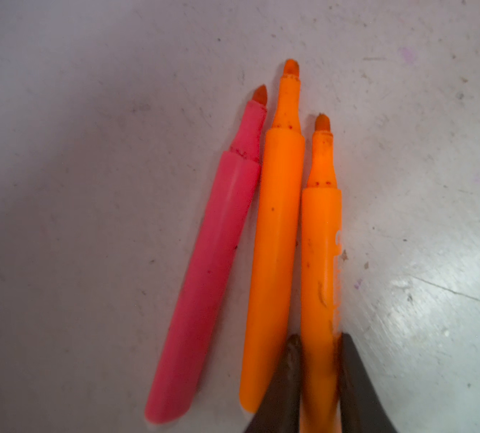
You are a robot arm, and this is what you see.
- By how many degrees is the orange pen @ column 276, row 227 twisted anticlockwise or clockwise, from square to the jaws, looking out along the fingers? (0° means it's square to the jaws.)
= 6 degrees clockwise
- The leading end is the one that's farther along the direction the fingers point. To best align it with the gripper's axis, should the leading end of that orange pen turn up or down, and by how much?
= turn it 64 degrees down
